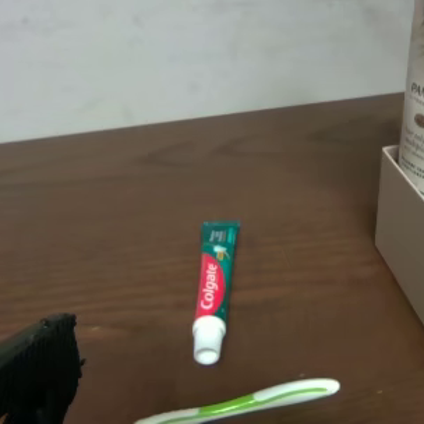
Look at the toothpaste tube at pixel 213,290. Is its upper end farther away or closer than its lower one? farther away
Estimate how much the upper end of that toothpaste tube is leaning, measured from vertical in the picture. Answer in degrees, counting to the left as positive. -6
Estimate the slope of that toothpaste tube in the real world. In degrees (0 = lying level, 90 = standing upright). 3 deg
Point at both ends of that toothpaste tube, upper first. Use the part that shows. 221,220 and 205,364
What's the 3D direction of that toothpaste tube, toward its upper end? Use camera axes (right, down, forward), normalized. [0.08, -0.54, 0.84]
